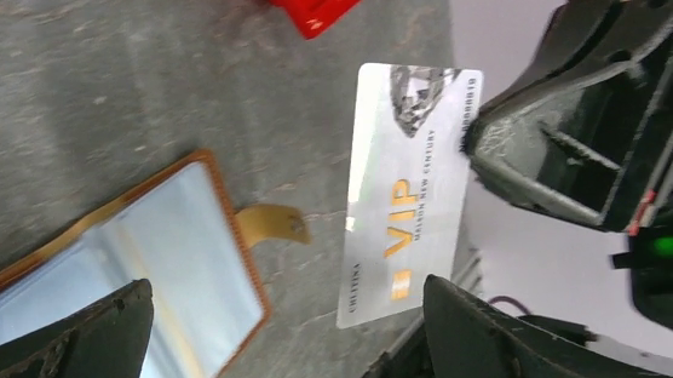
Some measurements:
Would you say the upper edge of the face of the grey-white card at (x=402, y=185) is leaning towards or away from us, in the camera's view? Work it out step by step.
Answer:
Normal (right, down, forward): x=0.60, y=0.22, z=-0.77
Result: towards
